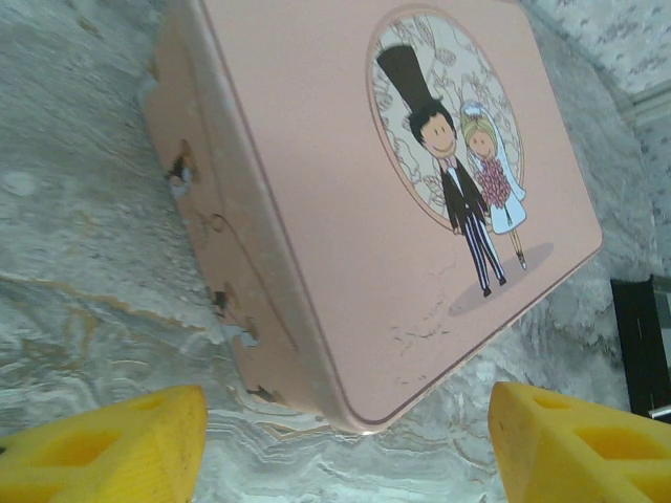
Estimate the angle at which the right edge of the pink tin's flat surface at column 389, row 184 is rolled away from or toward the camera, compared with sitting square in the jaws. Away from the camera by 37 deg.
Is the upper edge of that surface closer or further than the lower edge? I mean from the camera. Further.
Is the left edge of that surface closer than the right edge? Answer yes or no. Yes.
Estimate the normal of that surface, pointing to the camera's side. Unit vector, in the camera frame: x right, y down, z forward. x=0.57, y=-0.18, z=-0.80
